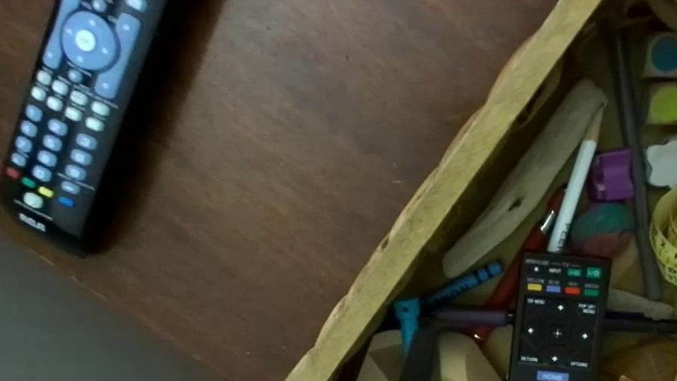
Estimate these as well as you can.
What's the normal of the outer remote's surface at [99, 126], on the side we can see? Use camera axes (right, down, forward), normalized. x=-0.16, y=0.18, z=-0.97
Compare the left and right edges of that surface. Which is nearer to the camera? Right.
